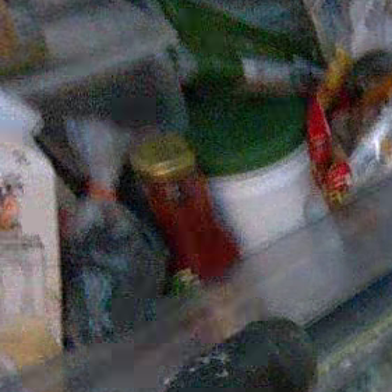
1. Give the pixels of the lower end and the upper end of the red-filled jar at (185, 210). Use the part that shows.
(215, 277) and (153, 137)
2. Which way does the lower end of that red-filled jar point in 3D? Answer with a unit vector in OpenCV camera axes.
x=0.30, y=0.83, z=0.46
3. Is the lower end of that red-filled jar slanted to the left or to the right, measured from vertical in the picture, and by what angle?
to the right by 24°
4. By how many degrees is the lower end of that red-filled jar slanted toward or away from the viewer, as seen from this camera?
away from the viewer by 29°
